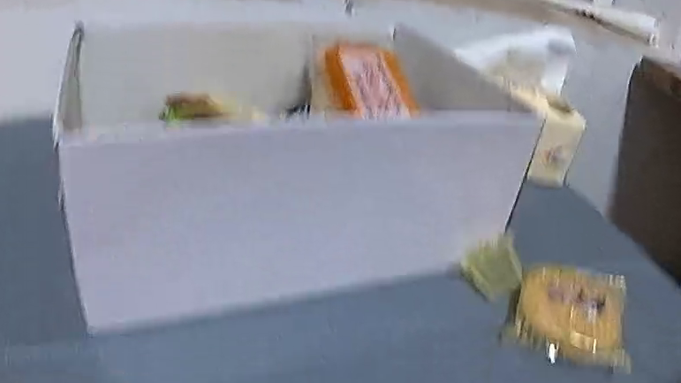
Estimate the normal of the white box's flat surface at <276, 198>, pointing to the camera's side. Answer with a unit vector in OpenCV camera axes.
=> (0.39, 0.55, -0.74)
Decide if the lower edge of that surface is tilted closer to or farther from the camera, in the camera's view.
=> Farther from the camera
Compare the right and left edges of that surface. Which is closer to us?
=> The left edge
